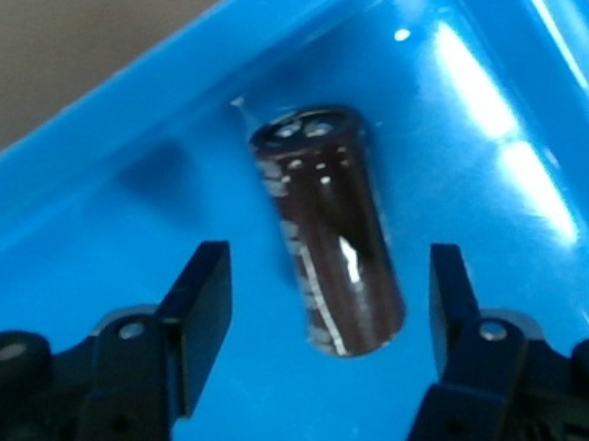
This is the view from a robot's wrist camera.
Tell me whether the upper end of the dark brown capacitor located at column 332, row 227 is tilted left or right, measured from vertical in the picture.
left
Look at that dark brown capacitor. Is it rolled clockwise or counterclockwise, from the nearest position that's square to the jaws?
counterclockwise
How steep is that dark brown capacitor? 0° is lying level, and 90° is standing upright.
2 deg
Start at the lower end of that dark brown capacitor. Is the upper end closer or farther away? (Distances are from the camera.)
closer
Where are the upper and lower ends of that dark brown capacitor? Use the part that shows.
column 299, row 110 and column 368, row 353
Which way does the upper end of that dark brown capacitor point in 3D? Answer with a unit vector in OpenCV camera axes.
[-0.27, -0.87, -0.42]
